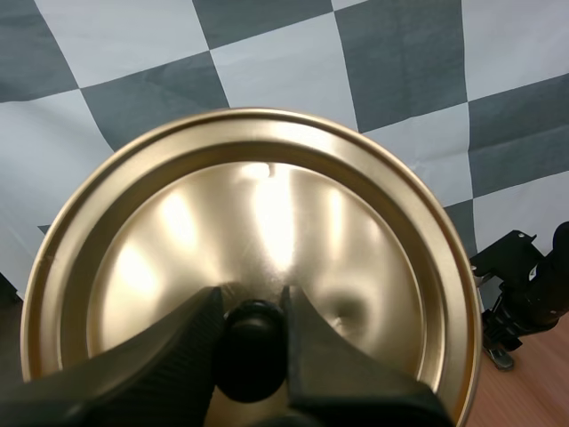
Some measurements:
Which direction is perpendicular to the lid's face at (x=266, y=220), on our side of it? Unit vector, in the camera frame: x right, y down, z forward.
[-0.03, -0.05, -1.00]

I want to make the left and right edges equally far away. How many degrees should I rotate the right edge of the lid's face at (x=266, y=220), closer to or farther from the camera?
turn it 5 deg farther from the camera

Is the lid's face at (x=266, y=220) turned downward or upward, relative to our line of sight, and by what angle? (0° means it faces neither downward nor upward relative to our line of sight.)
2 deg upward

